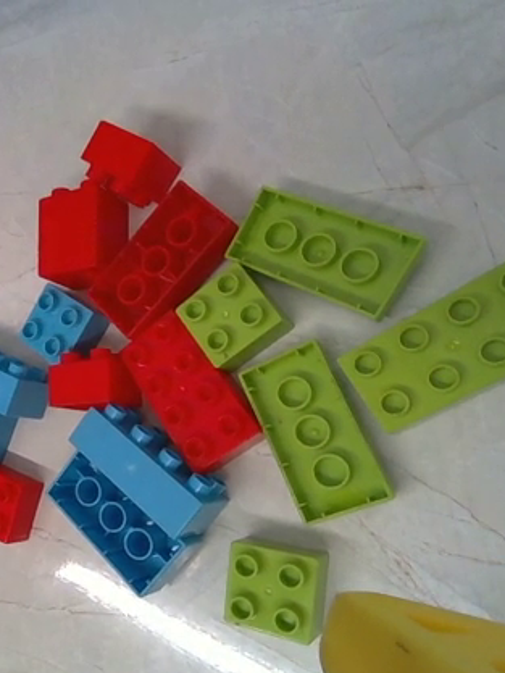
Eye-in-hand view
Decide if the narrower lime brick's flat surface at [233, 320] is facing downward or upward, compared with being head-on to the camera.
Up.
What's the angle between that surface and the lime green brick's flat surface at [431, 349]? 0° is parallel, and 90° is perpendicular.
1 degree.
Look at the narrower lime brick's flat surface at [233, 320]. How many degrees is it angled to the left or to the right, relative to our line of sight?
19 degrees left.
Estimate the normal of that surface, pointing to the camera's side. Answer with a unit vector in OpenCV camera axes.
(-0.30, -0.17, -0.94)
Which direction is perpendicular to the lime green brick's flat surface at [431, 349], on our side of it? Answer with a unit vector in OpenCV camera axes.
(-0.28, -0.17, -0.94)
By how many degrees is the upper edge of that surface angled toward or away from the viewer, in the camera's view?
9 degrees away.
